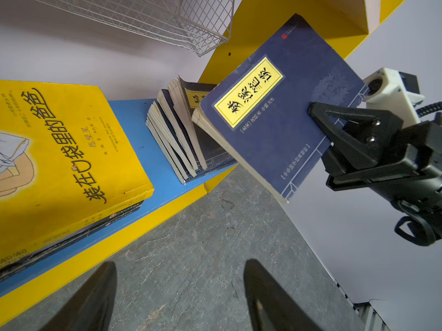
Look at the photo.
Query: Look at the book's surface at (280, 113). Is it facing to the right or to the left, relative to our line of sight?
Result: To the right.
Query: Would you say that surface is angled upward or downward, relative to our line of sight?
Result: Upward.
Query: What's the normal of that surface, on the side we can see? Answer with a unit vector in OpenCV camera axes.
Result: (0.35, -0.19, -0.92)
